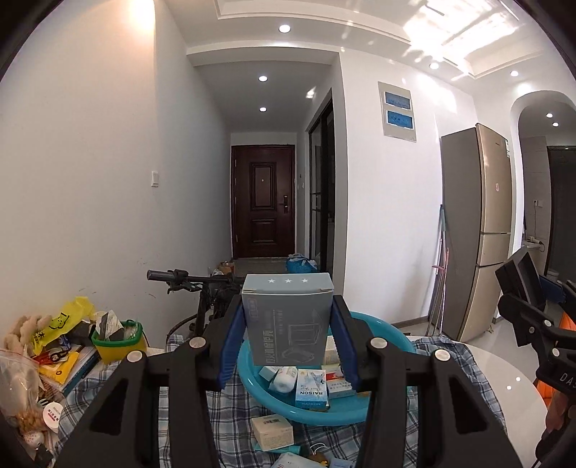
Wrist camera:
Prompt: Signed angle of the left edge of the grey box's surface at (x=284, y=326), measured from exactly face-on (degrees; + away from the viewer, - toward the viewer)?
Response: 0

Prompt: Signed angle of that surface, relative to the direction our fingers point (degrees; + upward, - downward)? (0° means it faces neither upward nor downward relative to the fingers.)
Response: -5

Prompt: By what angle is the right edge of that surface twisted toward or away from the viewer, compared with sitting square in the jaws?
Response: 0 deg.

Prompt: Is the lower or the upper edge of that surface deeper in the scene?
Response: The lower edge.

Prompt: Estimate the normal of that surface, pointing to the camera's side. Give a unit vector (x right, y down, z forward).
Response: (0.01, 0.31, -0.95)

